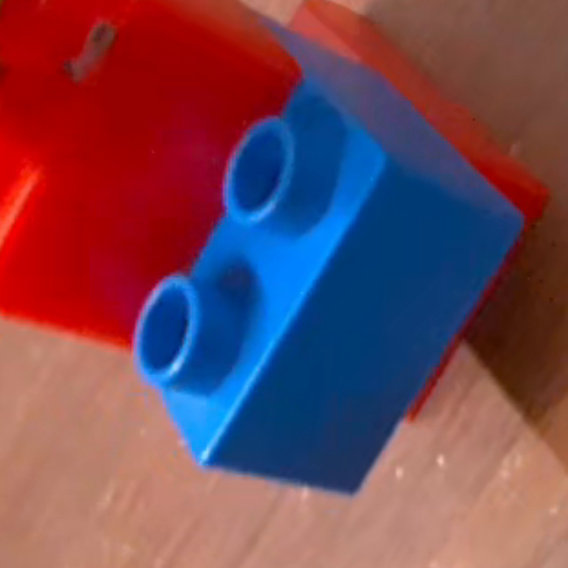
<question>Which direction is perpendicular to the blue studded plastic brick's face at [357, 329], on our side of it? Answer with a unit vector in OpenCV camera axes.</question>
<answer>x=0.40, y=0.51, z=-0.76</answer>
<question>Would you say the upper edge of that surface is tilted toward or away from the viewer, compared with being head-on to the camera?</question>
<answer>toward the viewer</answer>
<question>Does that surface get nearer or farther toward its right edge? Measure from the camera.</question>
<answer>farther</answer>
